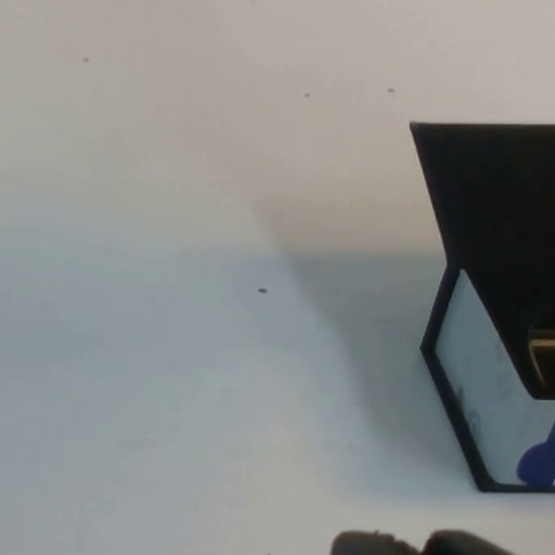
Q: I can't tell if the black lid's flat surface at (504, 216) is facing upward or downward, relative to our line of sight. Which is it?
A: upward
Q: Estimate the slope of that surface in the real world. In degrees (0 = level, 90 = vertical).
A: 13°
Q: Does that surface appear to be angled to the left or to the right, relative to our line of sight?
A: to the right
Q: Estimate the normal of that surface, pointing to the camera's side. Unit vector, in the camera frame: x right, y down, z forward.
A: (0.17, -0.65, -0.74)
